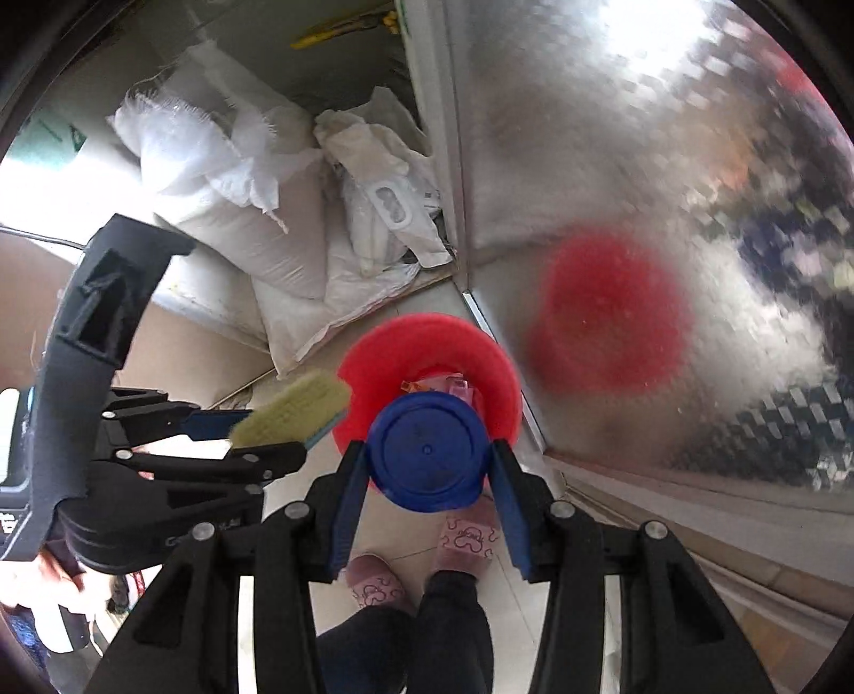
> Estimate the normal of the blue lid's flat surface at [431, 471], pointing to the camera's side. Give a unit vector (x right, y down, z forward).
(-0.05, -0.40, -0.92)
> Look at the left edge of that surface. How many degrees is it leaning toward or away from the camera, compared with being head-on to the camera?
2° away
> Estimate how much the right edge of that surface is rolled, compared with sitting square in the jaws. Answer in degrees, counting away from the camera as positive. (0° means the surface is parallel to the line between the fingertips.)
-3
